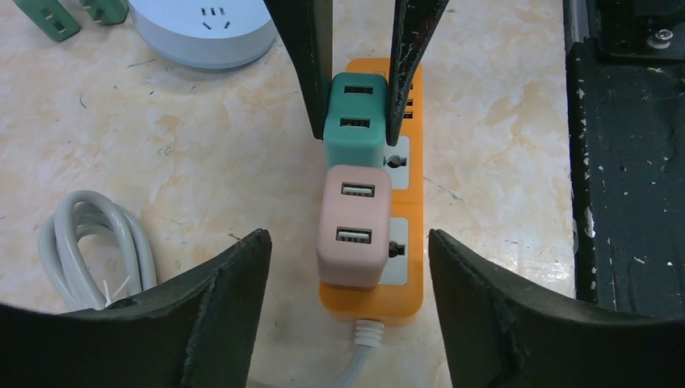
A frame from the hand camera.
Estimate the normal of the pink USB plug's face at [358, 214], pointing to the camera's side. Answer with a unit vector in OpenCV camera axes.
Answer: (-0.02, -0.41, -0.91)
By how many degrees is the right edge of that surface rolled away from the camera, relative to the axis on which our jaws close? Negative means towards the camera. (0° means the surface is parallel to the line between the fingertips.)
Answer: -1
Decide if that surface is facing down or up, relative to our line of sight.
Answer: up
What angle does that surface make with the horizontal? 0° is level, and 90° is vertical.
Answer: 6°
